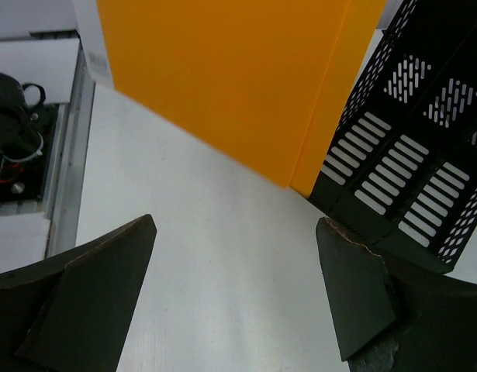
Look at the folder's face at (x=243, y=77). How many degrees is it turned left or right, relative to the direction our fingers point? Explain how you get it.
Normal (right, down, forward): x=-0.59, y=0.54, z=-0.60
Fingers: x=0.03, y=-0.77, z=0.64
Result: Left by 35°
